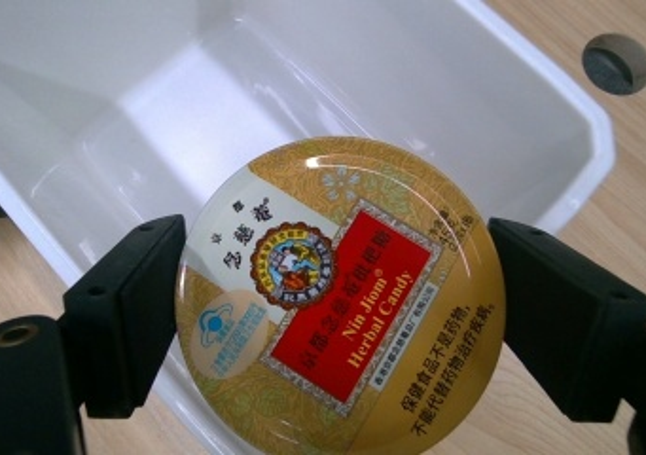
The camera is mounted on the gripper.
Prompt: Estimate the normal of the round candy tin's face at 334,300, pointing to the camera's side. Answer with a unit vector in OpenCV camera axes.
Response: [0.04, -0.05, -1.00]

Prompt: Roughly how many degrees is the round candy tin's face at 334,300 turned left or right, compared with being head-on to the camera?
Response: Right by 4°.

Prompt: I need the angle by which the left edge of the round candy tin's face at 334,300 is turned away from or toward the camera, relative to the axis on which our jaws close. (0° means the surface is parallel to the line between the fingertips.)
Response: Away by 1°.

